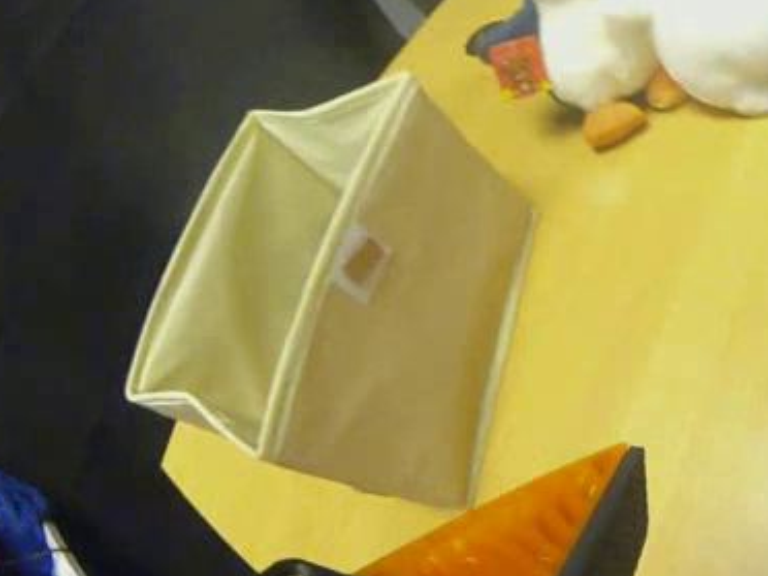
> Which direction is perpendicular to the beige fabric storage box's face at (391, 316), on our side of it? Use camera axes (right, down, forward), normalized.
x=0.69, y=0.02, z=-0.72
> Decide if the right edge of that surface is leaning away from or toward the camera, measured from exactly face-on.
away from the camera
